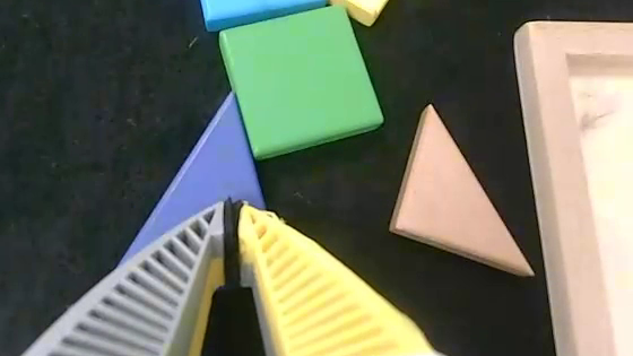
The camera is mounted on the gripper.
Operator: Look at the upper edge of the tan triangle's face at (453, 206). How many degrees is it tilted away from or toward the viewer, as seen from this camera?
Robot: away by 12°
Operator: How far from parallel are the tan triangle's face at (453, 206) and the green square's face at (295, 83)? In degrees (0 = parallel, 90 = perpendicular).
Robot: 3°
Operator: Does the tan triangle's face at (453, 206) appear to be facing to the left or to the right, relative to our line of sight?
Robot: right
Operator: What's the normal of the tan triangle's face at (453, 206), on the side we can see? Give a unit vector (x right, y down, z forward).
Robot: [0.12, -0.23, -0.96]
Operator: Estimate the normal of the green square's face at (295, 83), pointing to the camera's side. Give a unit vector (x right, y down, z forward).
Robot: [0.17, -0.19, -0.97]
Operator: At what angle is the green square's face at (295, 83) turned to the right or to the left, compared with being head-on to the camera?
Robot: right by 8°
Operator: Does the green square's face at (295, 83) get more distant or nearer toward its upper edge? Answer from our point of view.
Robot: more distant
